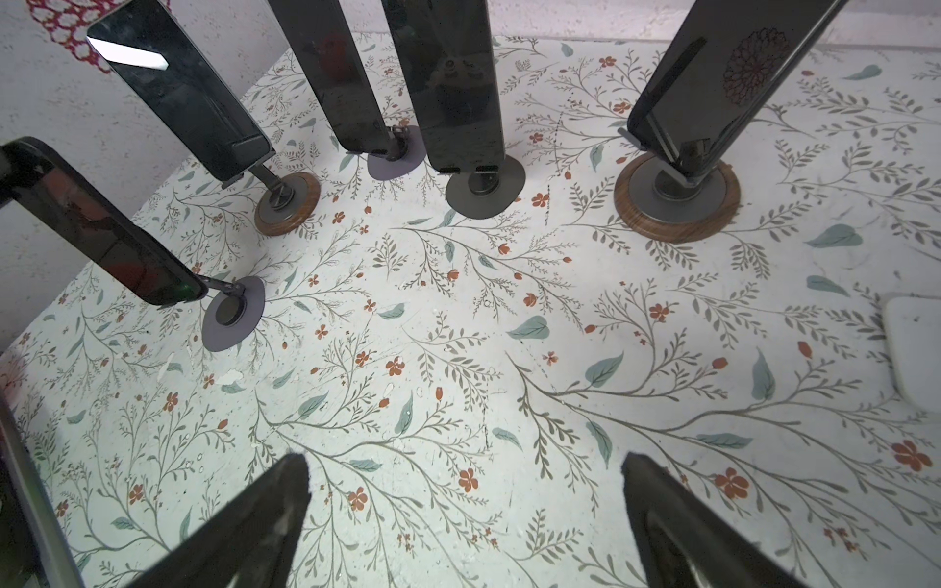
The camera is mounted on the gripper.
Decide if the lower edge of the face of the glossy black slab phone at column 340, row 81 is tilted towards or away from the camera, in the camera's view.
away

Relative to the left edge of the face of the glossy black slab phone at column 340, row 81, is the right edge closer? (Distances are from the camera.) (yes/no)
yes

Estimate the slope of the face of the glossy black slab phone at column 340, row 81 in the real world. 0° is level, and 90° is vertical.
80°

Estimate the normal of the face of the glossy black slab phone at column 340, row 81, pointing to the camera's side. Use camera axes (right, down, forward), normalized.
x=-0.38, y=0.80, z=-0.47

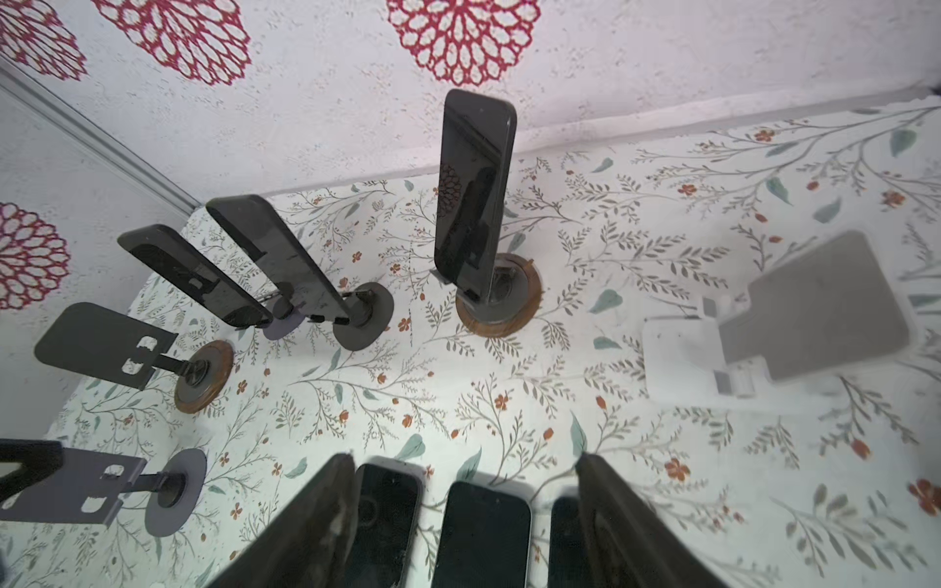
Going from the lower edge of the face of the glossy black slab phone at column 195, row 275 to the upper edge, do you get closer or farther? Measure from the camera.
closer

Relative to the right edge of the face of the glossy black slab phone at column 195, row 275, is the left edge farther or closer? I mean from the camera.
farther

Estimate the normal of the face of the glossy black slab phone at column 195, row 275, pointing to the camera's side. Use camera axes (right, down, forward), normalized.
x=-0.10, y=0.77, z=-0.63

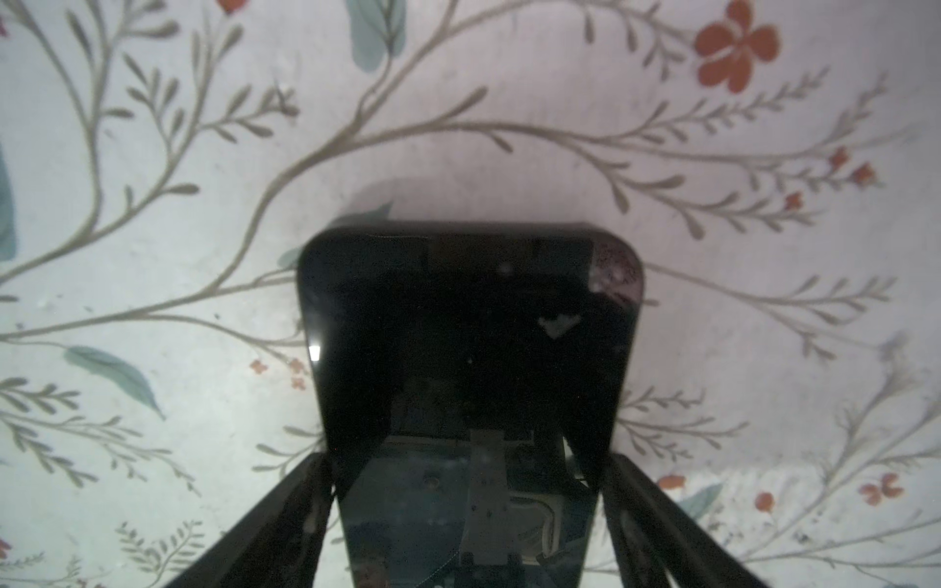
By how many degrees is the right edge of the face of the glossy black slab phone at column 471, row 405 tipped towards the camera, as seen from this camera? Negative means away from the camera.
2

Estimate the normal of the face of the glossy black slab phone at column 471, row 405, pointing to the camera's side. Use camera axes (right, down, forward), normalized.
x=-0.03, y=0.38, z=-0.92

